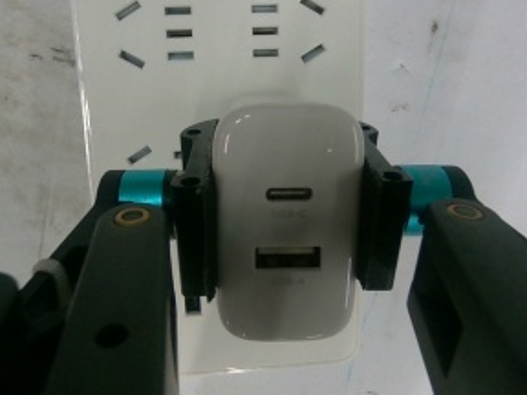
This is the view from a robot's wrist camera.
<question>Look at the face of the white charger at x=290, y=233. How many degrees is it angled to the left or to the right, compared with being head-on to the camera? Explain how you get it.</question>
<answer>Normal (right, down, forward): x=0.05, y=0.25, z=-0.97
Result: to the right by 7°</answer>
